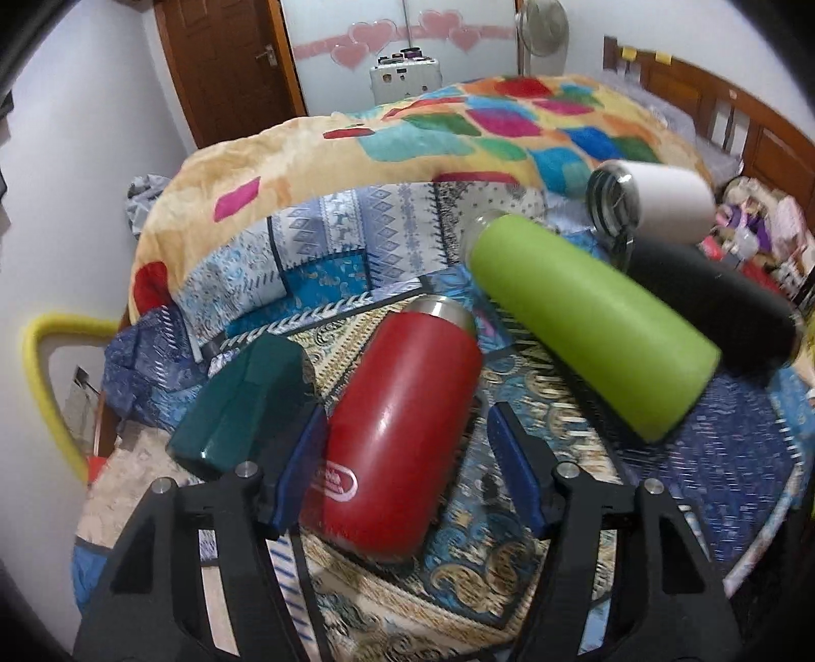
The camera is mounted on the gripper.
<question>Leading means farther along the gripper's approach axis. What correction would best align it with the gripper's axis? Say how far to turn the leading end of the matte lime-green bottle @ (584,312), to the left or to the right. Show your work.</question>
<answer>Ends: left (466,226); right (688,411)
Axis, right to left (right, down, forward): (-0.50, -0.62, 0.61)
Fingers: (-0.01, -0.27, 0.96)
Result: Turn it 33° right</answer>
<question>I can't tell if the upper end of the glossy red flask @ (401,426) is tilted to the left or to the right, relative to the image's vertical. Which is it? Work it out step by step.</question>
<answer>Ends: upper (446,297); lower (354,552)
Result: Right</answer>
